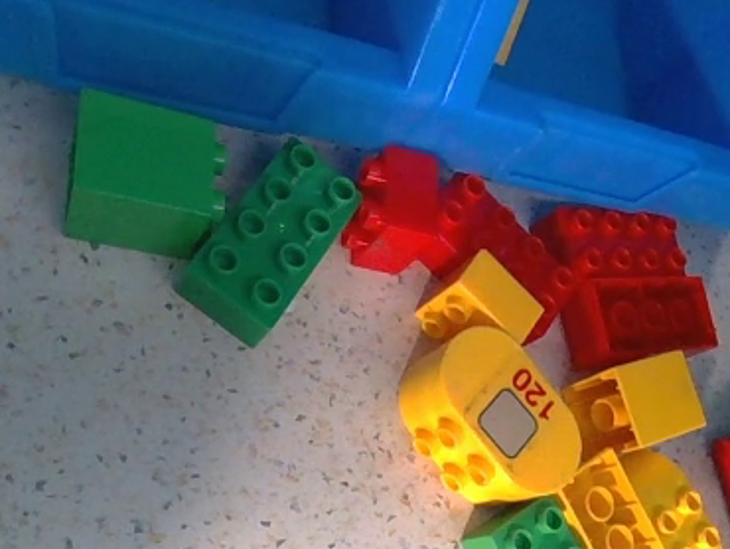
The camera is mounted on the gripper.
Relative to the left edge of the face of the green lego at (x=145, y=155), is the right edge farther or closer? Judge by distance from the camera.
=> Farther.
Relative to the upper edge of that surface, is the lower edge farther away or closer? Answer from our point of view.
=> Closer.
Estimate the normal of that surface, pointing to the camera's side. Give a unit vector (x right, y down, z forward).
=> [0.41, -0.35, -0.84]
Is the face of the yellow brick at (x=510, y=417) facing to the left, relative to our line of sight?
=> No.
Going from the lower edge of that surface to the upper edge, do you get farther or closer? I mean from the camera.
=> Farther.
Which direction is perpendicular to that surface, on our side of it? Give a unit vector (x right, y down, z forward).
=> [0.41, -0.38, -0.83]
